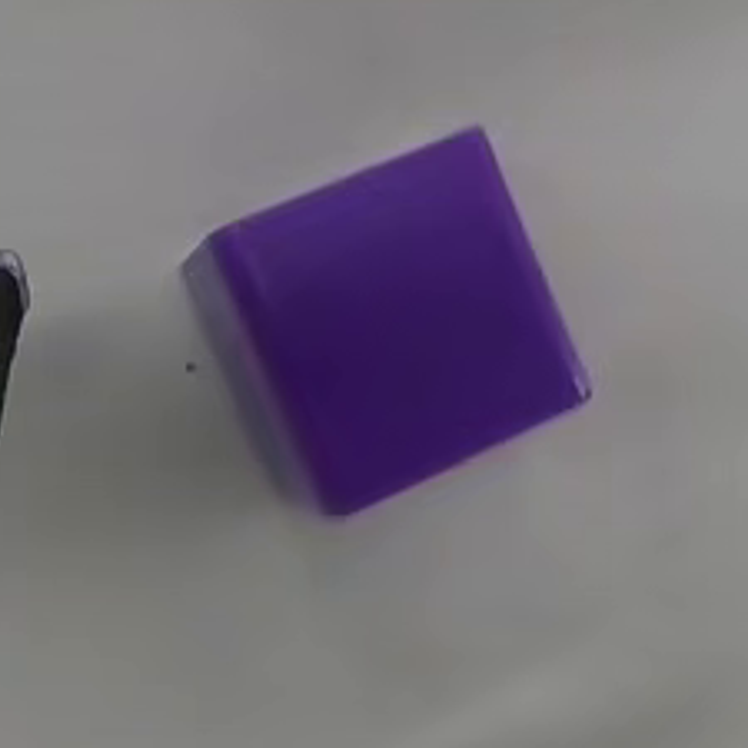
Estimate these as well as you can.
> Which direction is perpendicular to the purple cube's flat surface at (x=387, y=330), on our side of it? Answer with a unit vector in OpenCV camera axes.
x=0.22, y=-0.02, z=-0.98
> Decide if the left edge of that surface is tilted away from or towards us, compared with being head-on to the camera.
towards us
